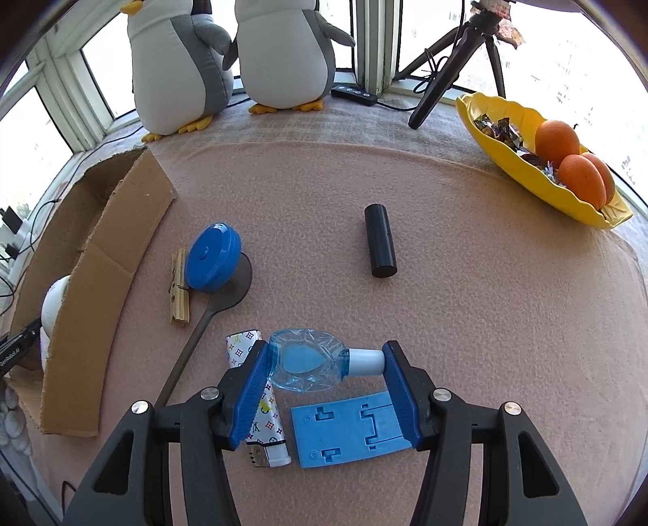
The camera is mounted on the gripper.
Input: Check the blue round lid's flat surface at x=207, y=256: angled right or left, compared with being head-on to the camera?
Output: left
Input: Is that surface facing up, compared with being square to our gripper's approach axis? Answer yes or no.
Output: yes
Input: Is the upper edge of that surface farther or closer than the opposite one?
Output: farther
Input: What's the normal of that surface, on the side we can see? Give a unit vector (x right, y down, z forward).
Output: [-0.39, -0.40, -0.83]
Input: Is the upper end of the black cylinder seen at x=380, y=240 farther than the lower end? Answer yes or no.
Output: yes
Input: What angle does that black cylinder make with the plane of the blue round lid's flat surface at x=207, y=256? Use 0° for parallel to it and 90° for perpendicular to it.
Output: 3°
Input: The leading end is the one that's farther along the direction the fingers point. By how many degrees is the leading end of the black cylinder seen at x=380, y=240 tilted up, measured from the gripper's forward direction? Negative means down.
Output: 51
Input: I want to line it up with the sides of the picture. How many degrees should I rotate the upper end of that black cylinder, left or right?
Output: turn it 8° right
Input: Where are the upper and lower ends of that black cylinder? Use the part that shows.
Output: x=374, y=203 and x=384, y=277
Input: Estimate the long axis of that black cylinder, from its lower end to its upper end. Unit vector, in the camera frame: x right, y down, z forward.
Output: [0.00, -0.88, 0.48]
